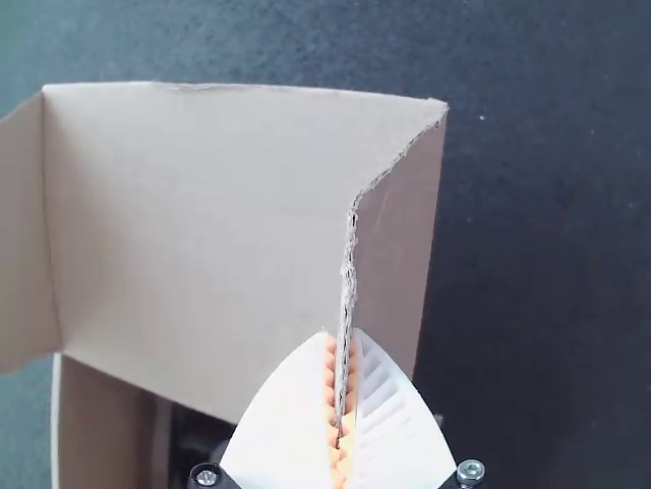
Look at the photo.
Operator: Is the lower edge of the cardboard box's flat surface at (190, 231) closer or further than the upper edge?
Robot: Further
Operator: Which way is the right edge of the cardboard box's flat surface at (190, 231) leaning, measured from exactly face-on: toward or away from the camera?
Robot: Toward
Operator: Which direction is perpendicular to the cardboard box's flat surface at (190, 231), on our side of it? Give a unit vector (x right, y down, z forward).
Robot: [-0.36, 0.18, -0.92]
